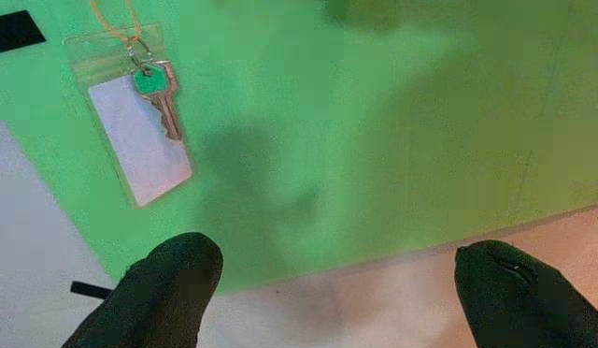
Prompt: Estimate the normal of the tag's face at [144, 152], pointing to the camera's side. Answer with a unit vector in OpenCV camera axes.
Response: [0.73, 0.23, -0.65]

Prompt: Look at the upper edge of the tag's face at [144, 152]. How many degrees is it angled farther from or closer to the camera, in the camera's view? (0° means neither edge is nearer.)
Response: Closer by 11°.

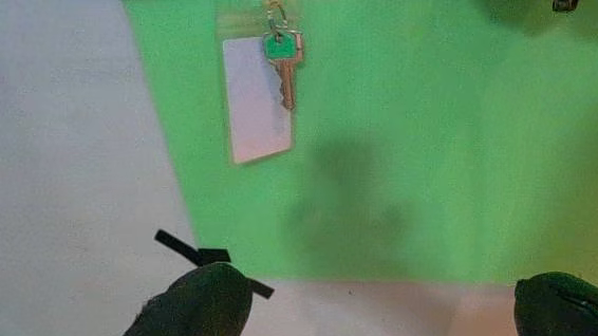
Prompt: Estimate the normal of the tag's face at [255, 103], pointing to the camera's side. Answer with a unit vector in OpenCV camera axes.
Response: [0.51, 0.30, -0.80]

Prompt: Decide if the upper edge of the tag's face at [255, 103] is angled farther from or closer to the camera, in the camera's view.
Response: Closer.

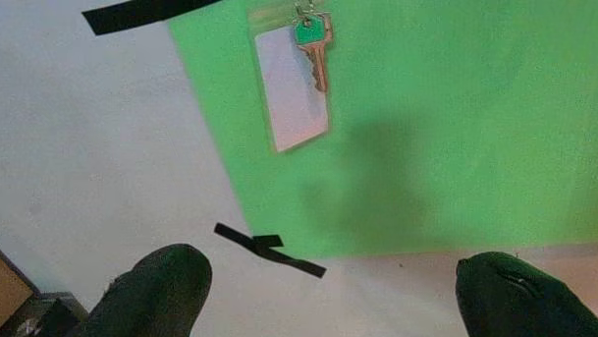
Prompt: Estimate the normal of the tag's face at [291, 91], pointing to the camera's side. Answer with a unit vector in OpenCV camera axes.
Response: [0.45, 0.27, -0.85]

